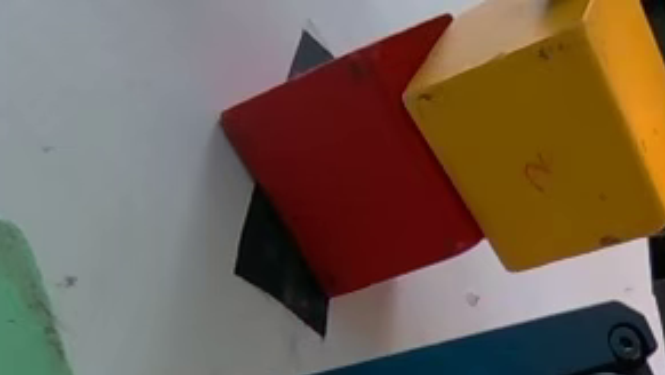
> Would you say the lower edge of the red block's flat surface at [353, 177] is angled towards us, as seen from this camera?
Nope.
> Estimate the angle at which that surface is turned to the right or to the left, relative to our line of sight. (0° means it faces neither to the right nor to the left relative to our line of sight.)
29 deg left.
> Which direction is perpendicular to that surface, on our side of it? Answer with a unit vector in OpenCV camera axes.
x=-0.48, y=0.32, z=-0.81
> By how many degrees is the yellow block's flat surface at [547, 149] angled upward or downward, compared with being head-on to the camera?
22 deg down.
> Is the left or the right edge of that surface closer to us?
Right.
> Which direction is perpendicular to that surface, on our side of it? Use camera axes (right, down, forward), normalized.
x=-0.38, y=0.41, z=-0.83
